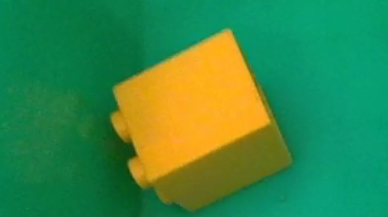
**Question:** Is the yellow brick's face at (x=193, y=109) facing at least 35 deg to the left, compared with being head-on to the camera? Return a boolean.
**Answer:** false

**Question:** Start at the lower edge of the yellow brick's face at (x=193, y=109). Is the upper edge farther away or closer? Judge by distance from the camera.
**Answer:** farther away

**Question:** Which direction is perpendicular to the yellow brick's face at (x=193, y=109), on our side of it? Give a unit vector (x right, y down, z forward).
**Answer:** (-0.33, -0.40, -0.85)

